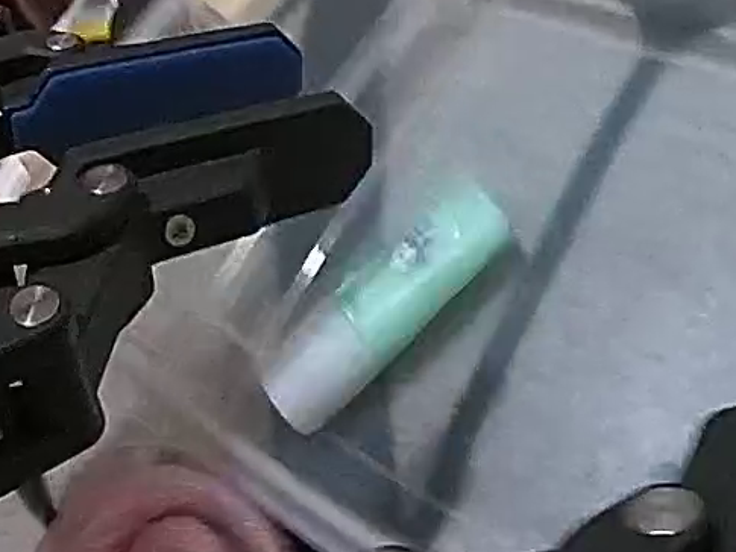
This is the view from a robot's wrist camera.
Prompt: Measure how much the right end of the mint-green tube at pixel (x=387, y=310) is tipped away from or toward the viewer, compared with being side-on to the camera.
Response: 0 deg

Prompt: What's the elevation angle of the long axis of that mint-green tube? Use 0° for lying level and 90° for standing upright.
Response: 2 deg

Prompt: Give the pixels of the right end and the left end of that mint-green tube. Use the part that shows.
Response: (x=497, y=205) and (x=281, y=417)

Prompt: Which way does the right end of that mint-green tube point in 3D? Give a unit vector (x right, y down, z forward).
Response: (0.75, -0.66, 0.00)

